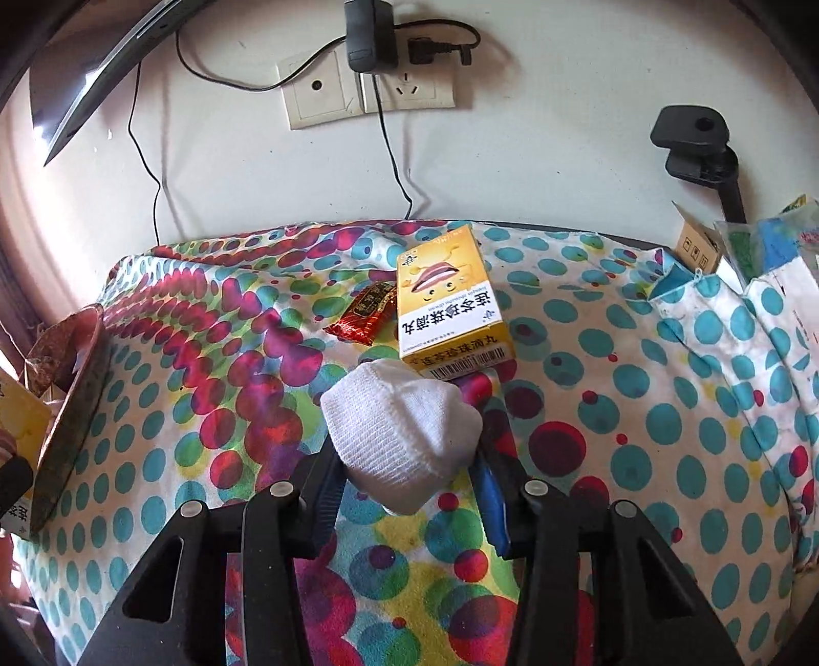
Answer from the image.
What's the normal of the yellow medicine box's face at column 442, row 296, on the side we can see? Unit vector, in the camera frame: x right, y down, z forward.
(-0.49, -0.57, -0.65)
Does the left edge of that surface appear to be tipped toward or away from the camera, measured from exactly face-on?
Away from the camera
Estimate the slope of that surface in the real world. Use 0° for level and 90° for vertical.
24 degrees
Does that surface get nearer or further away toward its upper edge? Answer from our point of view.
Further away
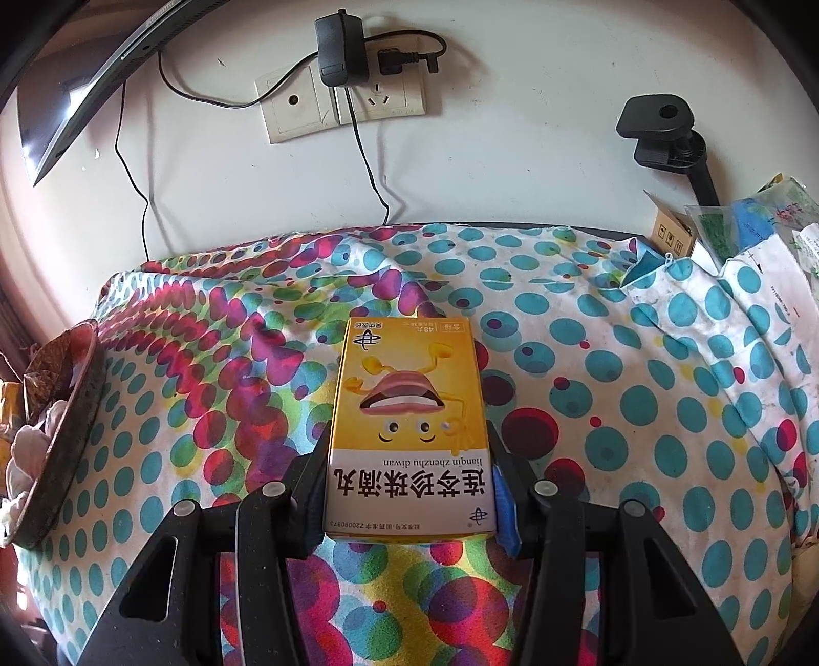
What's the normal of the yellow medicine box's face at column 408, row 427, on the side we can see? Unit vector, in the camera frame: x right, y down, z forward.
(0.02, -0.65, -0.76)
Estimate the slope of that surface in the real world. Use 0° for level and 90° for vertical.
10 degrees
